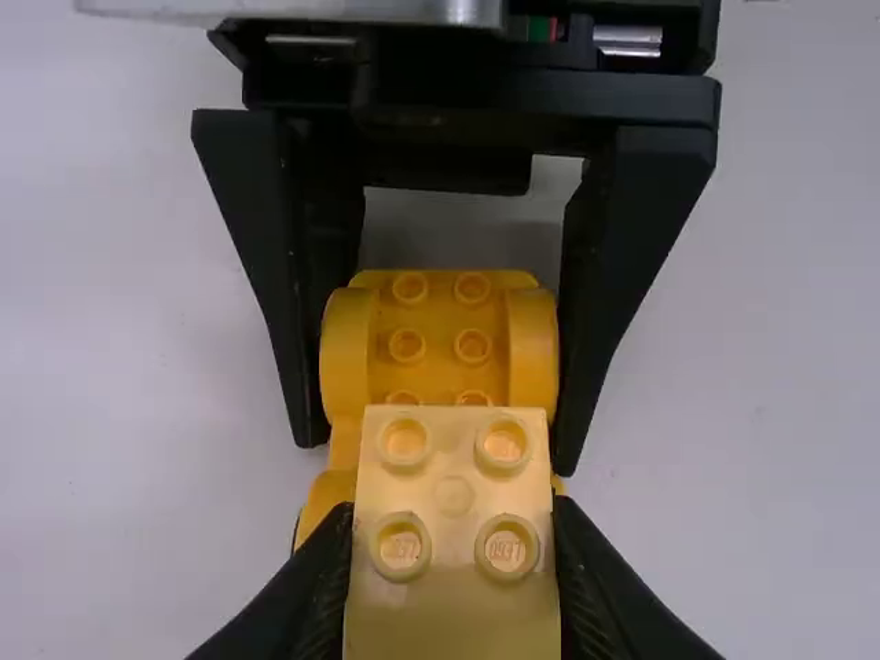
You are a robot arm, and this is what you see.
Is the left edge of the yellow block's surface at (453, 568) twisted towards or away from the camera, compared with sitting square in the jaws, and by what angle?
0°.
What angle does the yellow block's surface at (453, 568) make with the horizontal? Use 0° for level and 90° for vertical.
1°.
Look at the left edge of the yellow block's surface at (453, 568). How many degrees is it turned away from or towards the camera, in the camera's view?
0°.
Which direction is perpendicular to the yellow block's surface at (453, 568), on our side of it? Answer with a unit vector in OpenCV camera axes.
(-0.03, -0.44, -0.90)
